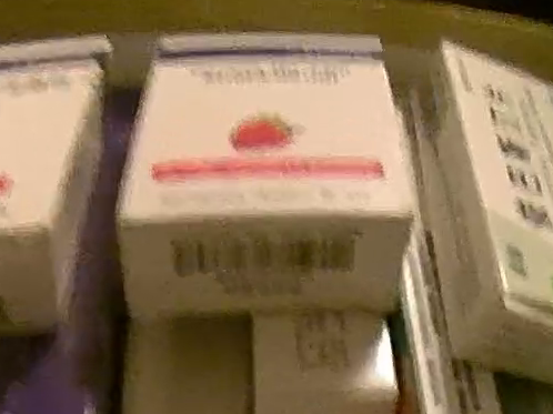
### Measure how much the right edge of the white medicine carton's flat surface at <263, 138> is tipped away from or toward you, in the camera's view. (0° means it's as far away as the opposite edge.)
4° away from me.

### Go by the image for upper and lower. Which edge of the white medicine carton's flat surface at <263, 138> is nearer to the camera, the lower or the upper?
The lower edge.

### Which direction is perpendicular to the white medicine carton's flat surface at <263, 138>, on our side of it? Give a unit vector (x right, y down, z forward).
x=0.05, y=-0.78, z=-0.62

